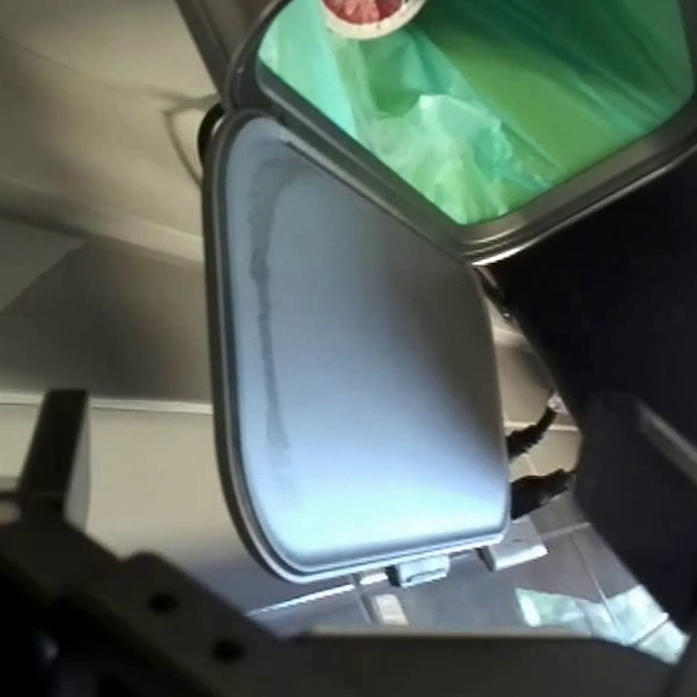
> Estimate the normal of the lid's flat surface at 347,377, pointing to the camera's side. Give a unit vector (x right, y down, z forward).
(0.92, -0.15, -0.37)
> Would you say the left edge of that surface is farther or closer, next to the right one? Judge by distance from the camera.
closer
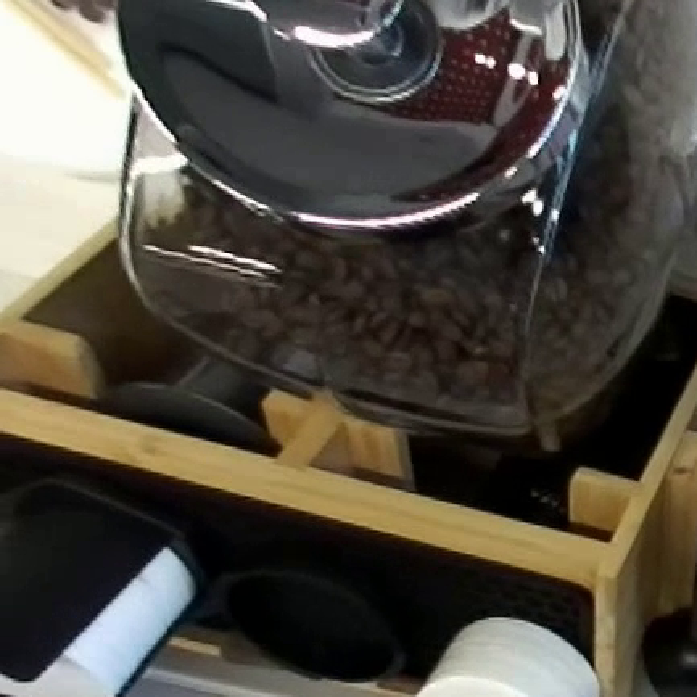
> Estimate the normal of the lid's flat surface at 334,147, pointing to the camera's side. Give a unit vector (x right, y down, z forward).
(-0.32, -0.24, -0.92)
